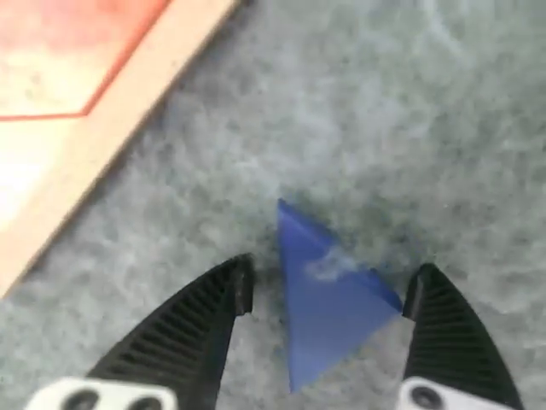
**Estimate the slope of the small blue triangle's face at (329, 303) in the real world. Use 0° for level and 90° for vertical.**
1 degree

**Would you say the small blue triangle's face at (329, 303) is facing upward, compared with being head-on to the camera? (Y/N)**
N

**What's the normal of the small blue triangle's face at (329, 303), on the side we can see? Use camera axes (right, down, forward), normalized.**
[0.00, 0.39, -0.92]

